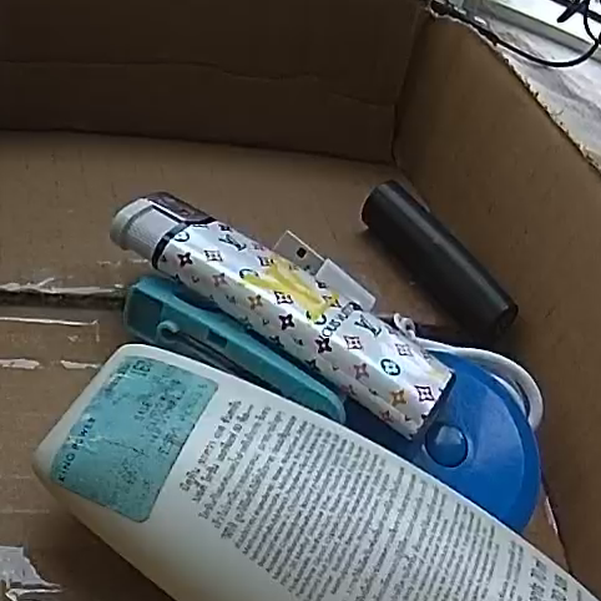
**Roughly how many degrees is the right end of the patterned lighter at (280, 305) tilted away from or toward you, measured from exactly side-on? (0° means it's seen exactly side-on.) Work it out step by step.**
Ends: right (434, 410); left (117, 211)
Axis, left to right (right, down, forward): (0.86, 0.49, -0.15)
Result: 10 degrees toward

